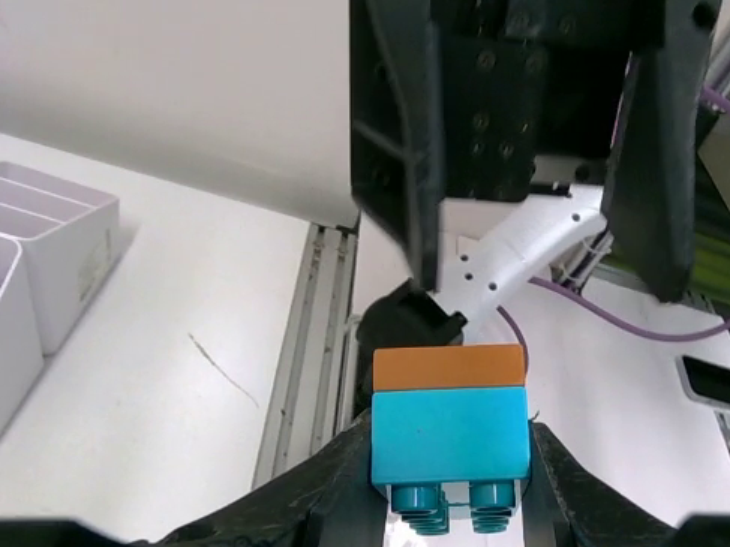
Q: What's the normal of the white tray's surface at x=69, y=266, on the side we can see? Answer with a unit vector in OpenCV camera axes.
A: [0.95, 0.32, 0.08]
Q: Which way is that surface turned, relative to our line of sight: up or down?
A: down
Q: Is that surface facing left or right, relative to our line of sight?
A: right
